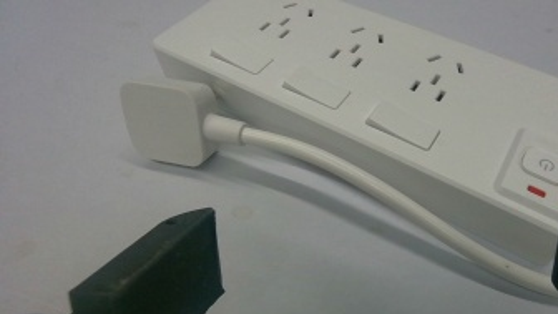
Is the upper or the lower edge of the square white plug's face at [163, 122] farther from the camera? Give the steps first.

Normal (right, down, forward): (-0.33, 0.43, -0.84)
Result: lower

